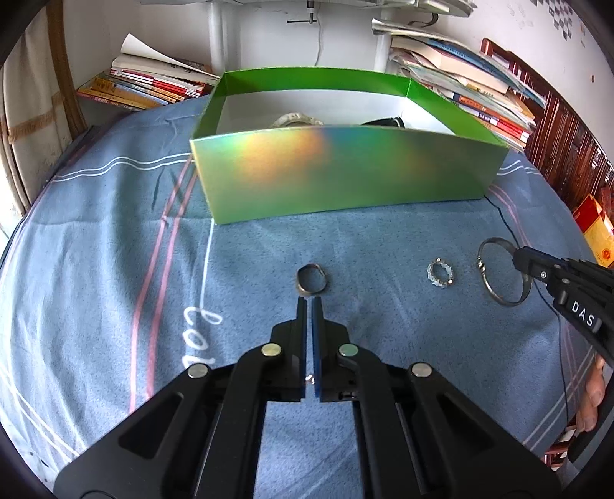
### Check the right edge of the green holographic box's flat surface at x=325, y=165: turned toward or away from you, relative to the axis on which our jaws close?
Away from me.

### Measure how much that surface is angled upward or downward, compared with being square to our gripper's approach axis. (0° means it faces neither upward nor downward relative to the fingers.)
Downward by 39 degrees.

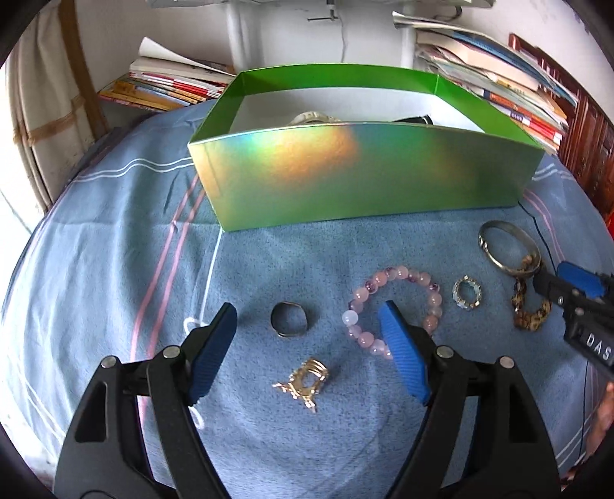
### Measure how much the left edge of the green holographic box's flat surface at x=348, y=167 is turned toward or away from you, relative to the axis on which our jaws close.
Toward me by 5 degrees.

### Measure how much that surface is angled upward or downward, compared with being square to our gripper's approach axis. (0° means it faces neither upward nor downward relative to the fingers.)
Downward by 38 degrees.

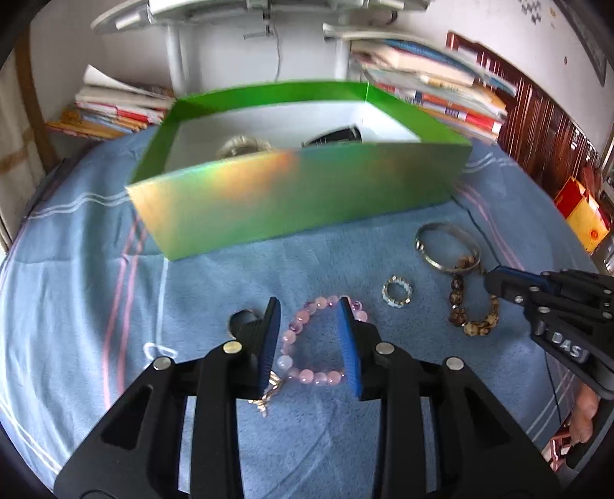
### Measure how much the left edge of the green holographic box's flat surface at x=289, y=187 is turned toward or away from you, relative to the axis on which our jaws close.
Toward me by 18 degrees.

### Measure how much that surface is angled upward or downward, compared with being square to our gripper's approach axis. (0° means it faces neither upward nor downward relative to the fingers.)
Downward by 37 degrees.

